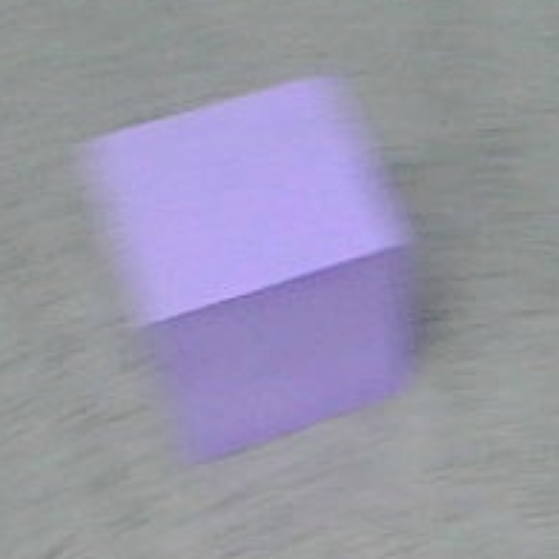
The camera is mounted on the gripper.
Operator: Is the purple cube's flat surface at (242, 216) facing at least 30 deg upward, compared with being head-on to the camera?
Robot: Yes
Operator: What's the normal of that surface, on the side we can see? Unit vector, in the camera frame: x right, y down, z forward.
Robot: (-0.13, -0.63, -0.76)
